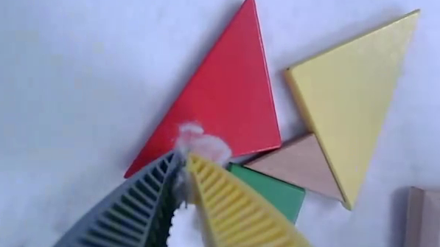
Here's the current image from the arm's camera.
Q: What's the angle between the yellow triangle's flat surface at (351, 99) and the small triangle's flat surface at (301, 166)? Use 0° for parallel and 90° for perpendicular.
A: 2 degrees
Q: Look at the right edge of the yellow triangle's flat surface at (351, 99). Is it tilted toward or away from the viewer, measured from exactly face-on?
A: away
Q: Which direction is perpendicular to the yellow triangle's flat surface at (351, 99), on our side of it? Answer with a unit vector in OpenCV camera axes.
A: [0.16, 0.05, -0.99]
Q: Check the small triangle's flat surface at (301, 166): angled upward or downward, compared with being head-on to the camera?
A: down
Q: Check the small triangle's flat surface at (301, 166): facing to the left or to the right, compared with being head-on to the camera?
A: right
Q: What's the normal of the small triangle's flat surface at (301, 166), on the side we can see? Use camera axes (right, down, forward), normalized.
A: [0.14, 0.07, -0.99]
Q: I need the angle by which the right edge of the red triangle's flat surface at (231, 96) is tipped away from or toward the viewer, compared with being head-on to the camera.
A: away by 8 degrees
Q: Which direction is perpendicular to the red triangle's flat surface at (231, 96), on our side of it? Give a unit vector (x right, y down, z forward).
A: [0.11, 0.04, -0.99]
